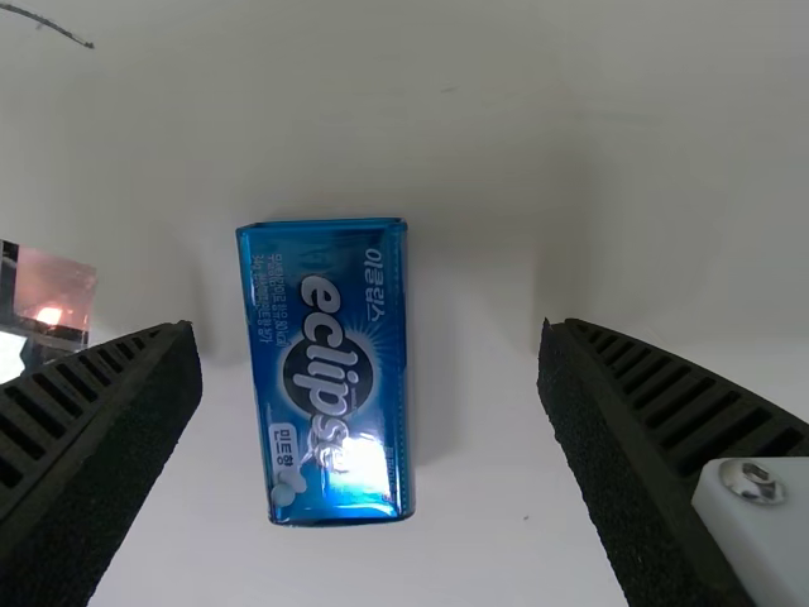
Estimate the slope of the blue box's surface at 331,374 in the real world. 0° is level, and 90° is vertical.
4°.
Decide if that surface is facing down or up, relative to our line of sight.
Down.
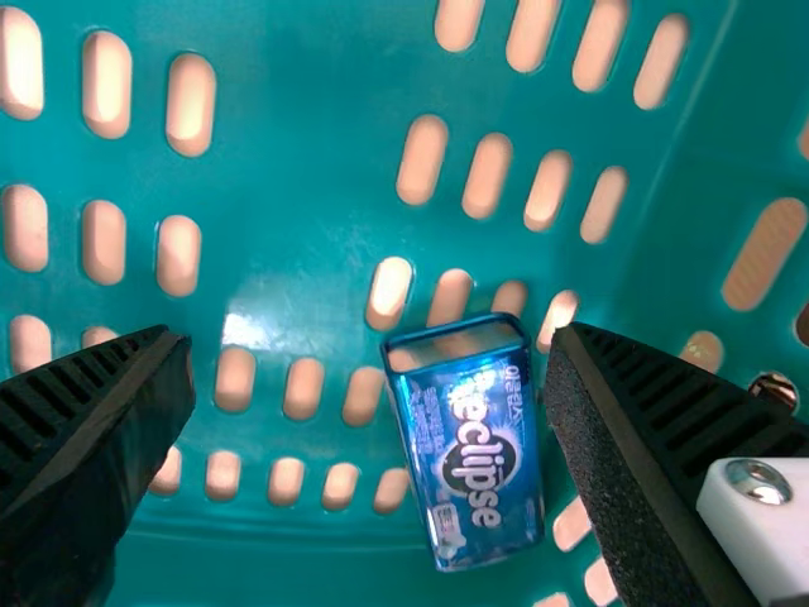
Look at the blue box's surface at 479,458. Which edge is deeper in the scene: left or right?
The right edge.
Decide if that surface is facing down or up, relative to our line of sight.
Down.
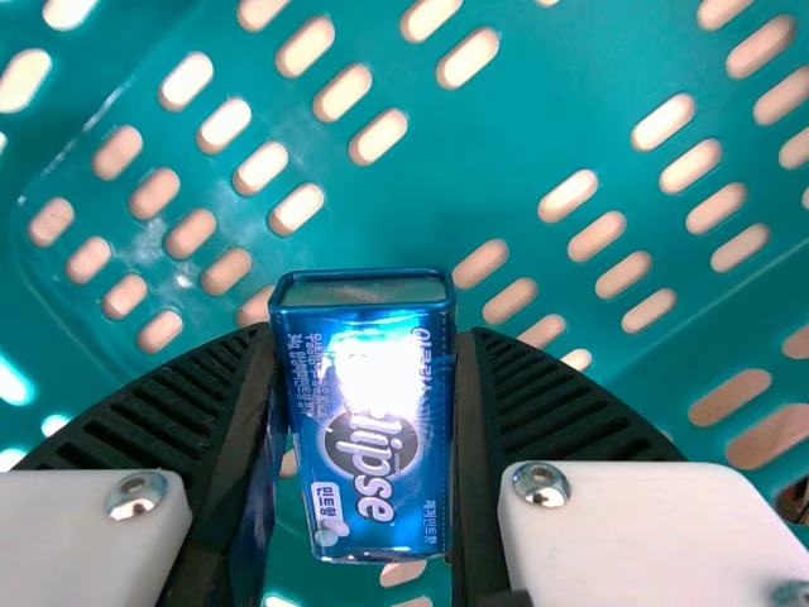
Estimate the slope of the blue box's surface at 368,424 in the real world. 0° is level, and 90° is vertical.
3°.
